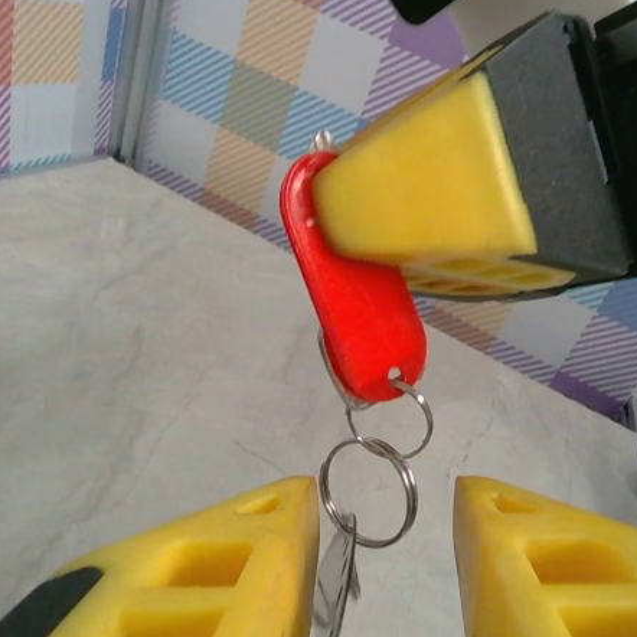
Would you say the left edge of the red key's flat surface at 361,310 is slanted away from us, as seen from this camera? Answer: no
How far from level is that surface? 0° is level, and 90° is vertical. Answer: 47°
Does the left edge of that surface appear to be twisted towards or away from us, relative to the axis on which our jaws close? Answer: towards
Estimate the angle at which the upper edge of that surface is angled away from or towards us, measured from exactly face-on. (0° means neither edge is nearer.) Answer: away by 8°
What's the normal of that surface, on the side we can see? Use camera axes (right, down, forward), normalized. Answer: x=0.49, y=-0.10, z=-0.86
